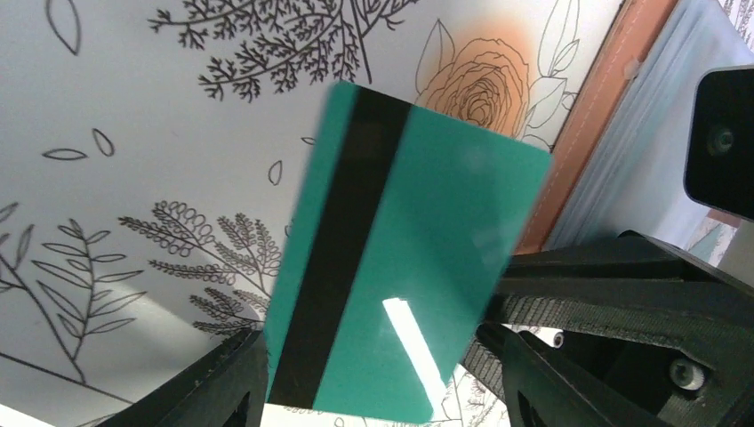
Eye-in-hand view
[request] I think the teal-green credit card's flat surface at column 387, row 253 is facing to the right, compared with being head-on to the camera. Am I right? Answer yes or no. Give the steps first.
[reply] Normal (right, down, forward): x=0.18, y=0.35, z=-0.92
Result: yes
